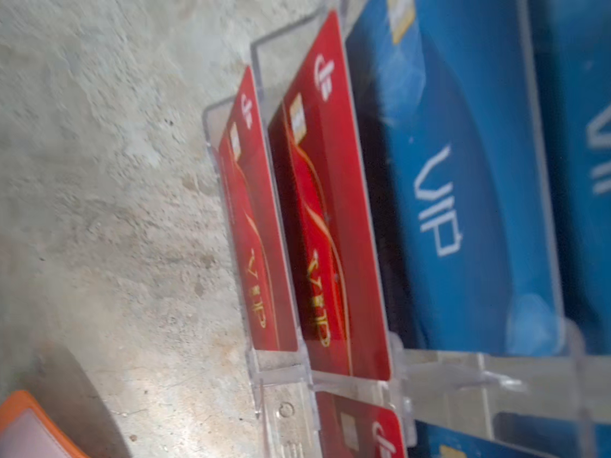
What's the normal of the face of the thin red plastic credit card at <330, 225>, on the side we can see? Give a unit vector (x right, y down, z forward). [-0.88, 0.09, -0.47]
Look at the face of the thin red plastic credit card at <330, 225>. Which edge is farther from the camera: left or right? Left.
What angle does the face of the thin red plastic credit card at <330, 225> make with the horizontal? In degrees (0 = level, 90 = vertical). 58 deg.
